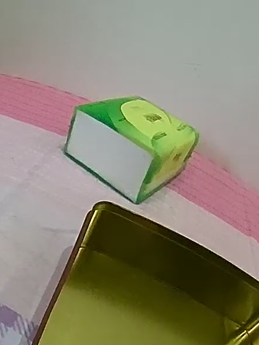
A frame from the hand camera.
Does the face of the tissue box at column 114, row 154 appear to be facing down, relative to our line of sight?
yep
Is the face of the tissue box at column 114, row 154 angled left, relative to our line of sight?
yep
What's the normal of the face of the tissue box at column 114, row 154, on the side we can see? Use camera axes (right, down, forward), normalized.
[-0.46, 0.23, -0.86]
